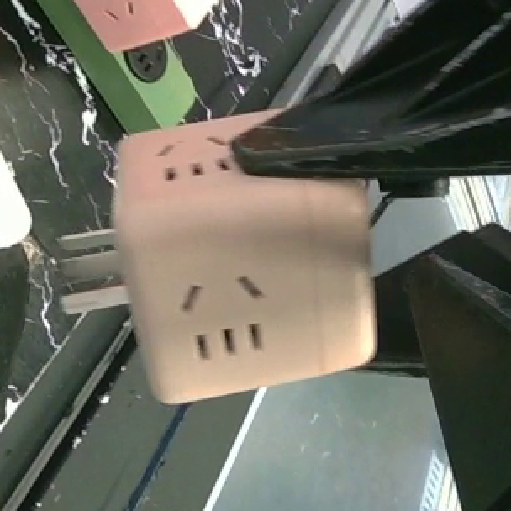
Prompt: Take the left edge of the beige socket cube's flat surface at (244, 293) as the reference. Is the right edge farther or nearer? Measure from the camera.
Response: farther

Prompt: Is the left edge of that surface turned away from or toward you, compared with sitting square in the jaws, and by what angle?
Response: 8° toward me

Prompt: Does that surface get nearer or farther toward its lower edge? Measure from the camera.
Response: farther

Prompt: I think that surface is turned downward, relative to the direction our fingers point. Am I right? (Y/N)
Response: N

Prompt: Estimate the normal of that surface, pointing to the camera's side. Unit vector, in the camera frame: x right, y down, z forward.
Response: x=0.17, y=0.52, z=-0.84

